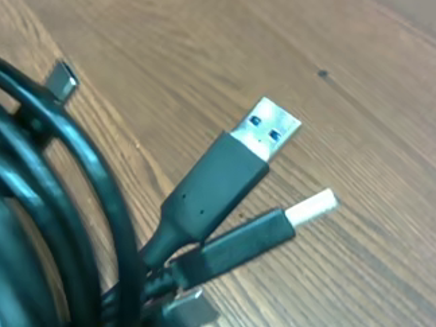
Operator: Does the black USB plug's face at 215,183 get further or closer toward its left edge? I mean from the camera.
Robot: Further.
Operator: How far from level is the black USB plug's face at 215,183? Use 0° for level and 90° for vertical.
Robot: 31°.
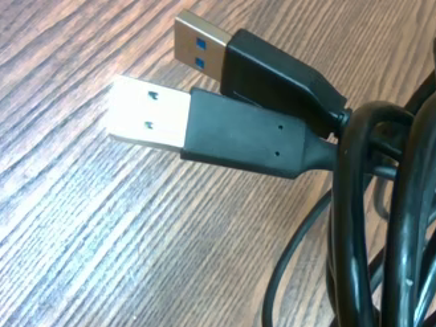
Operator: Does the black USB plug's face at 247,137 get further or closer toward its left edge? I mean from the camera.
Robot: Closer.
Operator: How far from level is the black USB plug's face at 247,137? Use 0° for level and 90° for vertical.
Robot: 18°.
